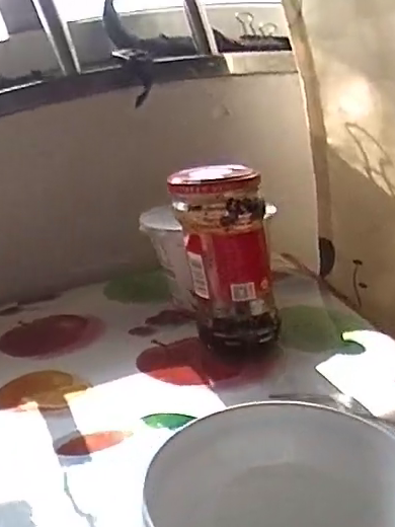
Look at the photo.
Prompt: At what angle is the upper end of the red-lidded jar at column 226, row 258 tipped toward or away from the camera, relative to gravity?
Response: 1 deg away.

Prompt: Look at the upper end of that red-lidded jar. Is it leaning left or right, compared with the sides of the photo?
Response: Left.

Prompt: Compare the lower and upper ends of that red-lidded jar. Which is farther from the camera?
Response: Lower.

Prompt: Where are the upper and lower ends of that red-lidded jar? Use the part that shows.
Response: column 203, row 165 and column 245, row 352

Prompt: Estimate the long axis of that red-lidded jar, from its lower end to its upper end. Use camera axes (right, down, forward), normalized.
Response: [-0.18, -0.94, -0.29]

